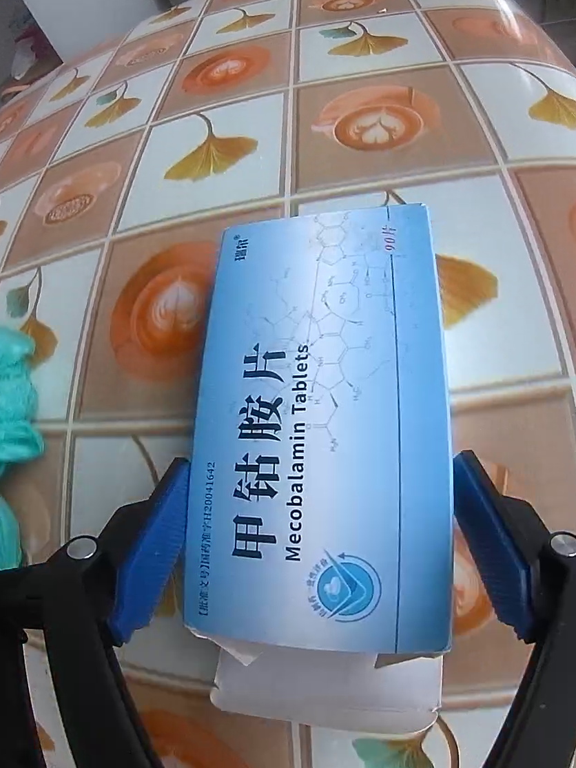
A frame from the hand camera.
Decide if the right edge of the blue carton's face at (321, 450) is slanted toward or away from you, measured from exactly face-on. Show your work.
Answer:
Normal (right, down, forward): (-0.27, -0.38, -0.89)
Result: Toward.
